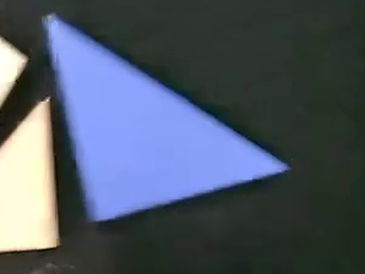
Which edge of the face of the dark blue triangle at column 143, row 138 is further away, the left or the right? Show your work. Normal (right, down, forward): x=0.24, y=0.12, z=-0.96
Result: Right.
